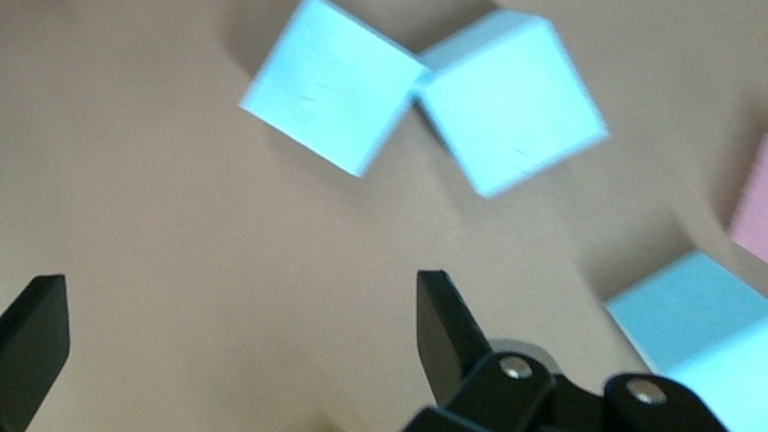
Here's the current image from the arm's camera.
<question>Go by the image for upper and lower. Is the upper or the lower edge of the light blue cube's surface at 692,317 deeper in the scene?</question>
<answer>Upper.</answer>
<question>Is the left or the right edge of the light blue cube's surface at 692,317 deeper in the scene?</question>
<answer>Left.</answer>
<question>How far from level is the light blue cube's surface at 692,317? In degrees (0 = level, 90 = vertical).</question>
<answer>87°.</answer>
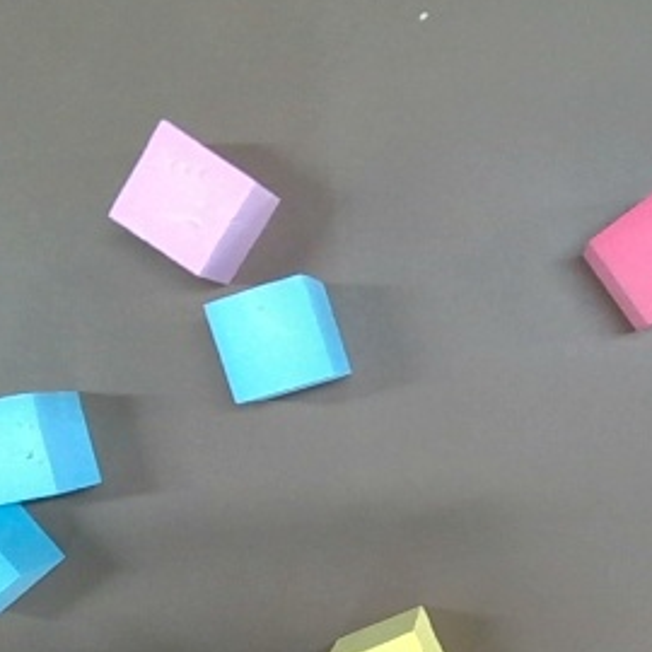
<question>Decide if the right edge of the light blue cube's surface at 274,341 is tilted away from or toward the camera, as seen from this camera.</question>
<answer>Toward.</answer>
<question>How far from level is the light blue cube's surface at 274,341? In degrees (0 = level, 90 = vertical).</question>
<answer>1°.</answer>
